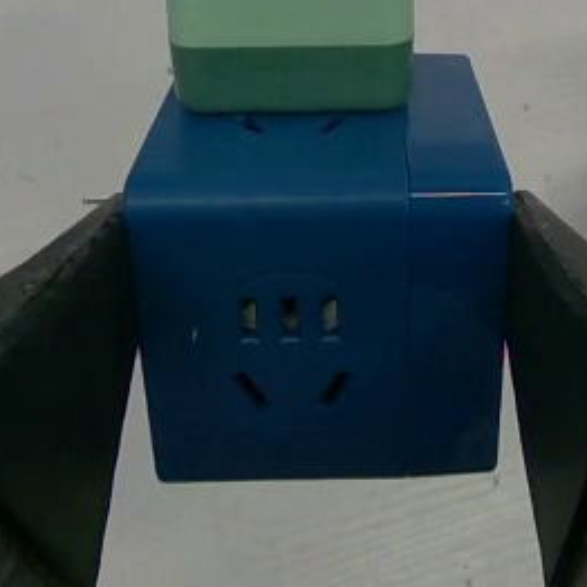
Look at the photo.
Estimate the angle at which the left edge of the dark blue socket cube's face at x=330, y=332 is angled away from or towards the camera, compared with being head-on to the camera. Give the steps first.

Normal (right, down, forward): [-0.06, 0.53, -0.85]
Result: away from the camera by 1°

